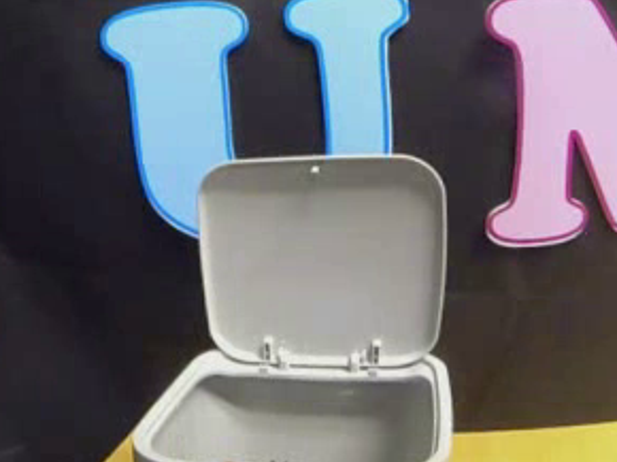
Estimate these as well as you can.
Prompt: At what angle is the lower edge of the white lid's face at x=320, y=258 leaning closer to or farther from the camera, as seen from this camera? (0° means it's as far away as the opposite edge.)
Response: farther from the camera by 26°

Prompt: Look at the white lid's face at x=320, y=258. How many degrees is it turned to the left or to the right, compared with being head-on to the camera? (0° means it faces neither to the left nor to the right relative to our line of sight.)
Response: to the left by 6°

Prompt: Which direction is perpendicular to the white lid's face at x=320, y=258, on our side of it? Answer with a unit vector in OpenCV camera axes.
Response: (-0.10, 0.40, -0.91)

